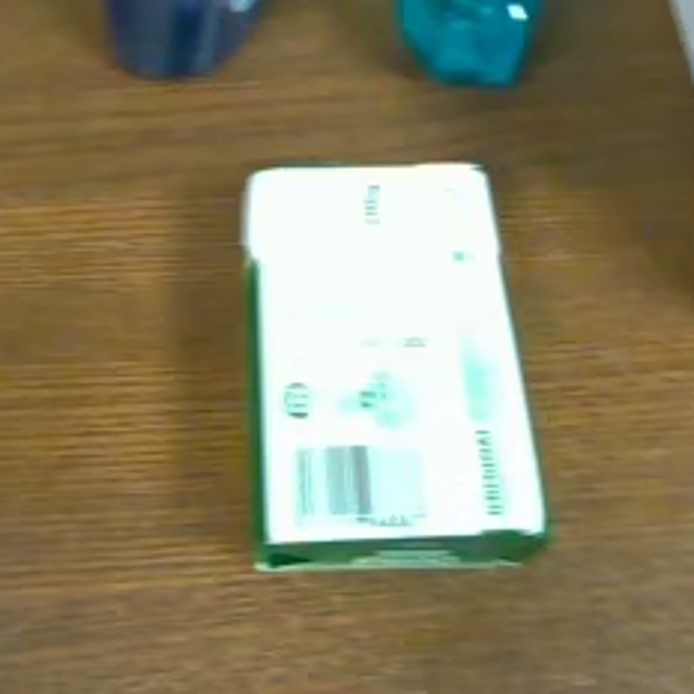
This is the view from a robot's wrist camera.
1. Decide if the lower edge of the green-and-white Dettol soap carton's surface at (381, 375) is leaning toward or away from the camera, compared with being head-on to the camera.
Toward.
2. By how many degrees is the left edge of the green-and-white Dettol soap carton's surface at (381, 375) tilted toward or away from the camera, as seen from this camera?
6° toward.
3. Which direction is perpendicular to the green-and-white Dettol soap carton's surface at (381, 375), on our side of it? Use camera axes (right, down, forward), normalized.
(0.06, -0.43, -0.90)
